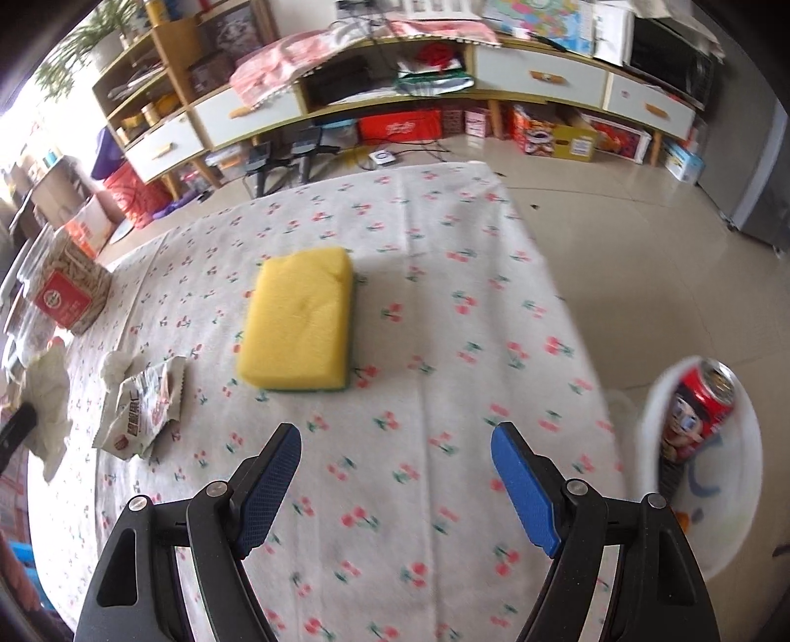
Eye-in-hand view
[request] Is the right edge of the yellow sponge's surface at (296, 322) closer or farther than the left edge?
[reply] closer
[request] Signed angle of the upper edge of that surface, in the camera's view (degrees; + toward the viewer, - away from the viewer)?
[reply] -30
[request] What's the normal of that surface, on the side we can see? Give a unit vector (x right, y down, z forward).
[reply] (-0.11, -0.47, -0.87)
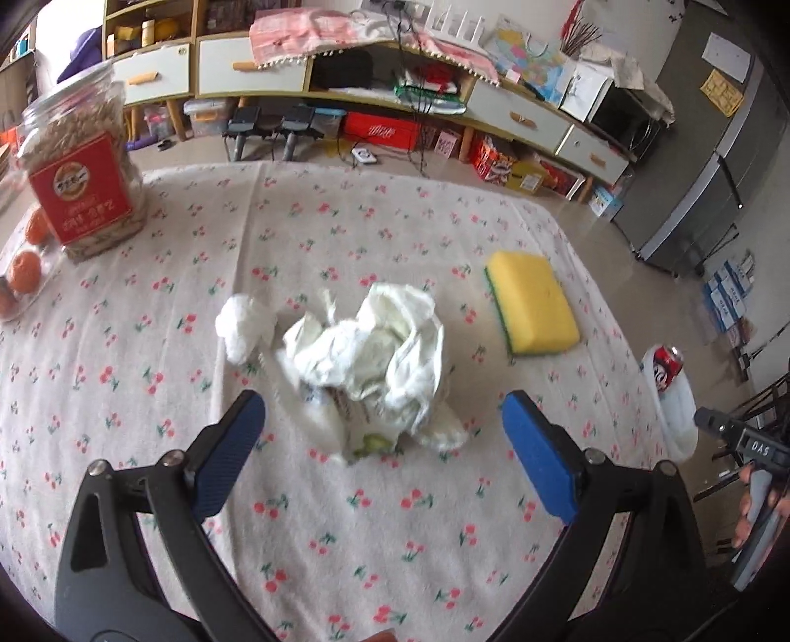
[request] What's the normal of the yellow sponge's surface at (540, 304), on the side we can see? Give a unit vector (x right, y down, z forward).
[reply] (0.27, -0.47, -0.84)
